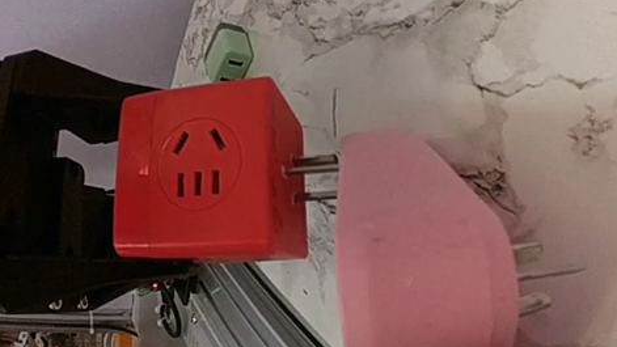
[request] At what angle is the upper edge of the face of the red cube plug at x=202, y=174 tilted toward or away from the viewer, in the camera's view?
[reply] 13 degrees away from the viewer
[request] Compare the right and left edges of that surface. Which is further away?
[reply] the left edge
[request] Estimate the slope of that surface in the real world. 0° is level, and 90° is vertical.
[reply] 46 degrees
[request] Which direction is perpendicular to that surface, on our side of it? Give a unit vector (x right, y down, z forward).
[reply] [-0.19, -0.21, -0.96]
